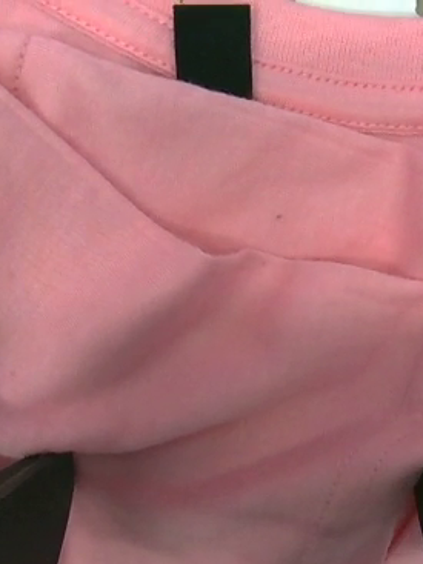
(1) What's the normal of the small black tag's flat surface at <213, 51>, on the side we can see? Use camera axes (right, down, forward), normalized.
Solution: [-0.04, 0.12, -0.99]
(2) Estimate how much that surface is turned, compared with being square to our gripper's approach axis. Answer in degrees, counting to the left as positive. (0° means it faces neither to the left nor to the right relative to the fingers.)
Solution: -1
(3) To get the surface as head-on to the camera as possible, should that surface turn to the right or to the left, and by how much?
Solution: turn it right by 2 degrees
